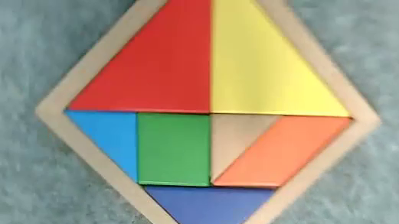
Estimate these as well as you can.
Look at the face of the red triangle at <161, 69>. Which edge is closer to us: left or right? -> the right edge
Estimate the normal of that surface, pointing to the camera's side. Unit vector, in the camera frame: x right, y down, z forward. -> (-0.13, -0.03, -0.99)
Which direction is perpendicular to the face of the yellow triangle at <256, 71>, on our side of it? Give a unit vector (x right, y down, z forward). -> (-0.08, -0.03, -1.00)
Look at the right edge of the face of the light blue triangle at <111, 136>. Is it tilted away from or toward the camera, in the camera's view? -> toward the camera
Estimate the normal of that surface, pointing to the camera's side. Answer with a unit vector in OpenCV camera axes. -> (-0.13, 0.02, -0.99)
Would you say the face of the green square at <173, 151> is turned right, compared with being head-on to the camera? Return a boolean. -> false
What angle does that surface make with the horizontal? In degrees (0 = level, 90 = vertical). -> 1 degree
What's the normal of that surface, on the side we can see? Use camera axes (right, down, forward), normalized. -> (-0.12, 0.01, -0.99)
